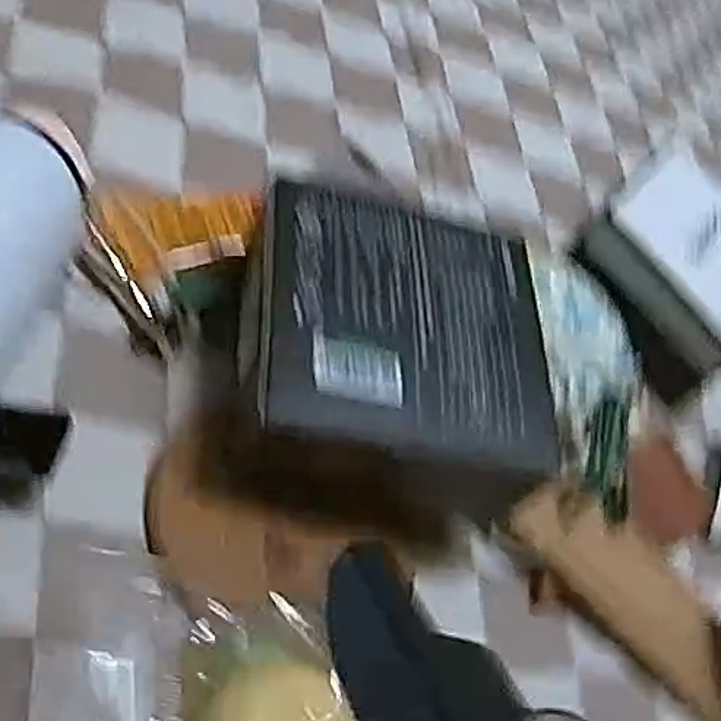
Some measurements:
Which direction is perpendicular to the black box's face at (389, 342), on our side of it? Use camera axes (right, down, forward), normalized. [0.37, -0.52, -0.77]
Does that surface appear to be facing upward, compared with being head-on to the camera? yep
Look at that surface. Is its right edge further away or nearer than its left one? further away
